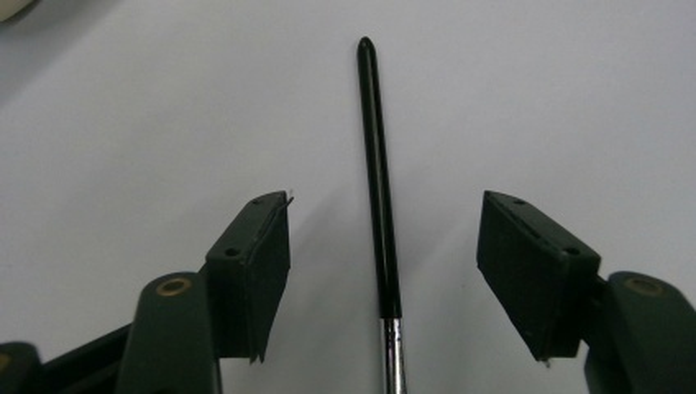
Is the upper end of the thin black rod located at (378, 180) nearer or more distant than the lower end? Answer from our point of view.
More distant.
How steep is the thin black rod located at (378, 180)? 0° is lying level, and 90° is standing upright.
0°.
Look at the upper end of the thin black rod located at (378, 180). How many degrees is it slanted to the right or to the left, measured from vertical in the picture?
Left by 5°.
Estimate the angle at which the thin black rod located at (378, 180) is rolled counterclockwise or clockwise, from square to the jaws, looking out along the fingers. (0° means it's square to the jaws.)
CCW by 5°.
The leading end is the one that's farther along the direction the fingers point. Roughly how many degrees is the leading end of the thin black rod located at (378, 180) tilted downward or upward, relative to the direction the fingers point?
Up by 63°.
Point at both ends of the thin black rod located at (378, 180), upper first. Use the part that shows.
(365, 38) and (391, 318)
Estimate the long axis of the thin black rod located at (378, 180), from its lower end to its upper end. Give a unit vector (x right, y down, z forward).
[-0.08, -0.98, 0.16]
